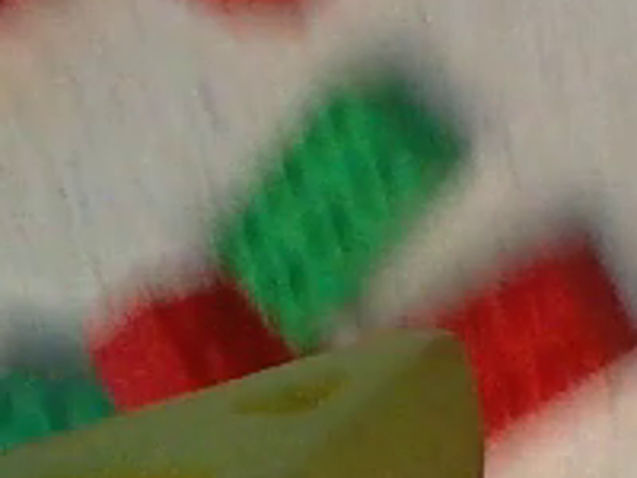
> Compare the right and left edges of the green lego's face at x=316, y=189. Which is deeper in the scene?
the left edge
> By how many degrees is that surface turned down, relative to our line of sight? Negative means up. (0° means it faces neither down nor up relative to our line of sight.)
9
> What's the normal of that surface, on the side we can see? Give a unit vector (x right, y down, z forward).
[-0.62, 0.15, -0.77]
